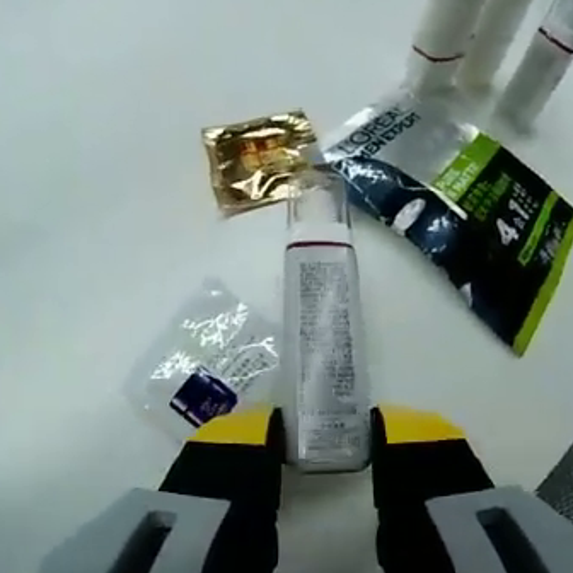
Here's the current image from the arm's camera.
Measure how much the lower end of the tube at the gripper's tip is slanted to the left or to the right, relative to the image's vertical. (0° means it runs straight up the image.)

2° to the right

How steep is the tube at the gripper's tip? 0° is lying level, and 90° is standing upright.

11°

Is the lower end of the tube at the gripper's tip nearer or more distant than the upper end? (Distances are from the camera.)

Nearer

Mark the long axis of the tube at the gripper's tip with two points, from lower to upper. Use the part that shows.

(327, 472) and (318, 171)

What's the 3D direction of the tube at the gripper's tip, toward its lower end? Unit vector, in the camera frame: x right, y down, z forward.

[-0.03, 0.85, -0.53]

